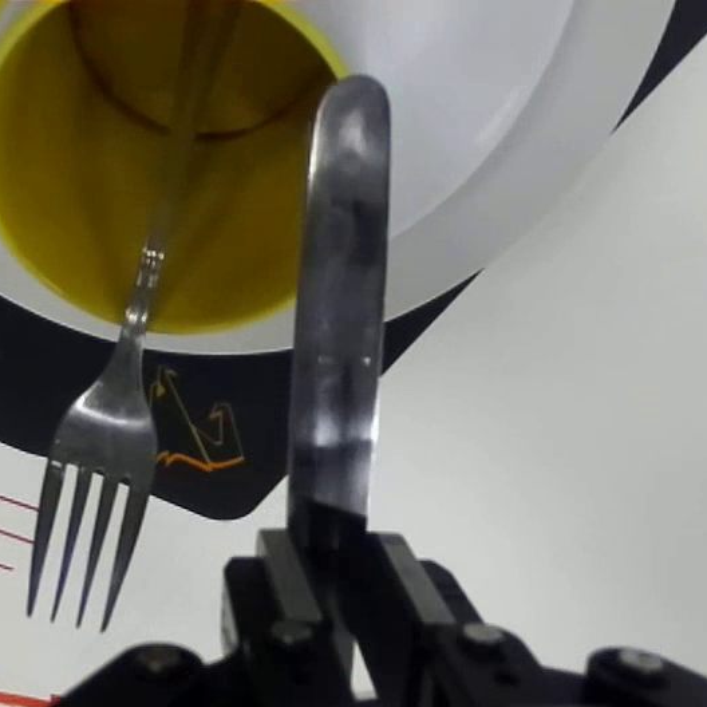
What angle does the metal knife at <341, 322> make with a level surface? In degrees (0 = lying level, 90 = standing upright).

43 degrees

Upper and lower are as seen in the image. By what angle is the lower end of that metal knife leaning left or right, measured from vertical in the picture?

5 degrees left

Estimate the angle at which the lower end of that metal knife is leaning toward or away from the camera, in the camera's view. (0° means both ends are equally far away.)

2 degrees toward

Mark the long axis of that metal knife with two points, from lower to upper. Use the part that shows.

<323, 548> and <362, 75>

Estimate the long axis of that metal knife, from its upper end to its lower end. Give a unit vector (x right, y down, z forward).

x=-0.07, y=1.00, z=-0.01

